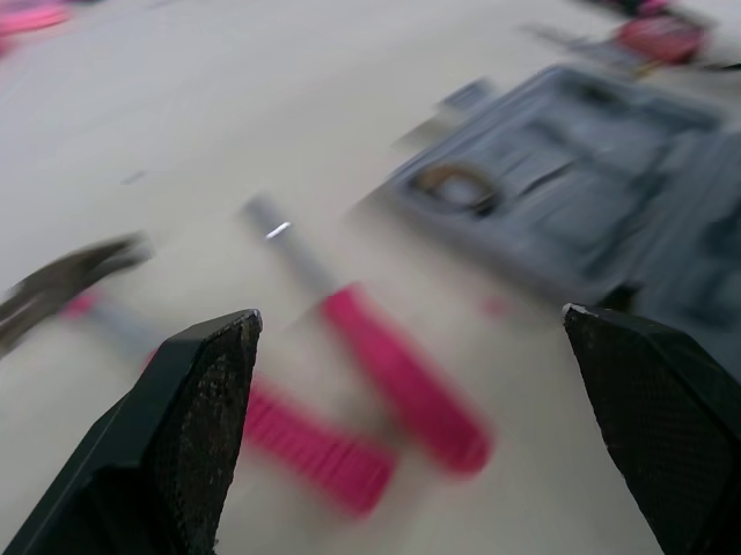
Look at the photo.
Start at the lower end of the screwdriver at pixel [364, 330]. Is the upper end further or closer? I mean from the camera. Further.
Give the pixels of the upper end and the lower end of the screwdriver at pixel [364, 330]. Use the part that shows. [251, 199] and [483, 467]
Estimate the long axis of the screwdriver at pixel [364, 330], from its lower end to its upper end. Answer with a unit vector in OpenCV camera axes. (-0.54, -0.53, 0.65)
